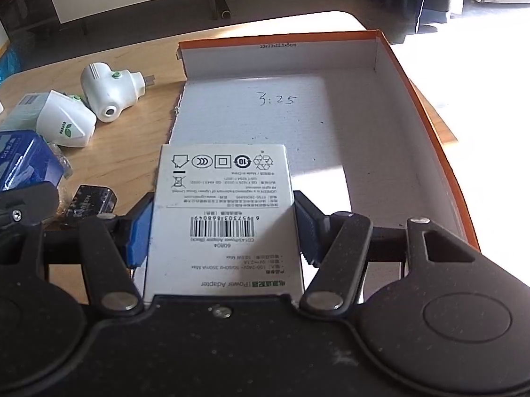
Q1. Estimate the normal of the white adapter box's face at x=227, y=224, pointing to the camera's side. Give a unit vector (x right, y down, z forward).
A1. (0.10, -0.52, -0.85)

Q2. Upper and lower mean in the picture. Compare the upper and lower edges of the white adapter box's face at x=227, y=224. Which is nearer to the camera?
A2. Lower.

